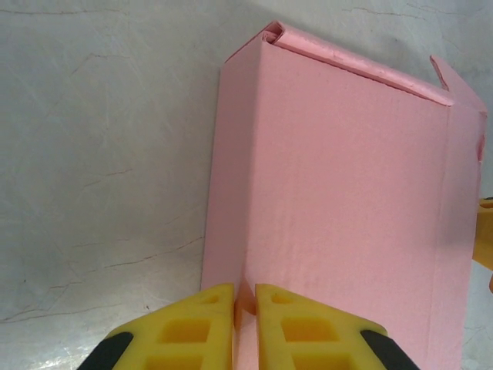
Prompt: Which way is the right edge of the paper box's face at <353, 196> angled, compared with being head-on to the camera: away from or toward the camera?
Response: Away from the camera

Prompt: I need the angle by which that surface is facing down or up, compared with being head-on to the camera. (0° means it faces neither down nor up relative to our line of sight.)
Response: 6° down

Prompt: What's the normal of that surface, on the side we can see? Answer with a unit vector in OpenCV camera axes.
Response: x=0.47, y=0.04, z=-0.88

